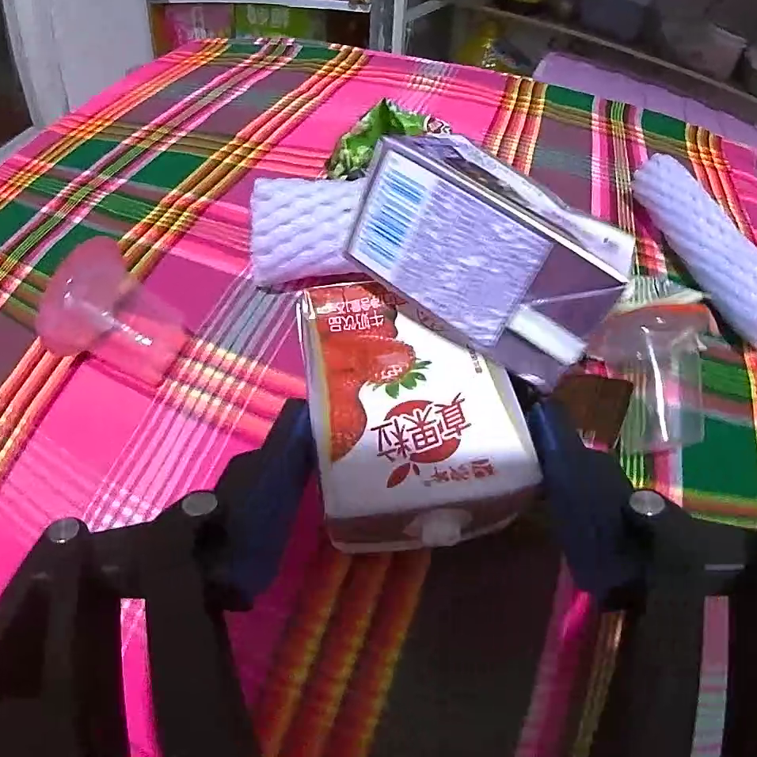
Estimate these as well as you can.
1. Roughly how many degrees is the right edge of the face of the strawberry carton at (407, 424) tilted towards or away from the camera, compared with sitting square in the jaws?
0 degrees
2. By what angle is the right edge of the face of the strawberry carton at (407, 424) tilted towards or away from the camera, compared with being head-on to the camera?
1 degree towards
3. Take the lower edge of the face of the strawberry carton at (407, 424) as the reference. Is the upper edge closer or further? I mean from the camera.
further
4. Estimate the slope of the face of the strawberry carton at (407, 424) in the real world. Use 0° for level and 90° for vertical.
3 degrees
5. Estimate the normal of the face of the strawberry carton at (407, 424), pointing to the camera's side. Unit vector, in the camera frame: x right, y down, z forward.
x=-0.06, y=-0.54, z=-0.84
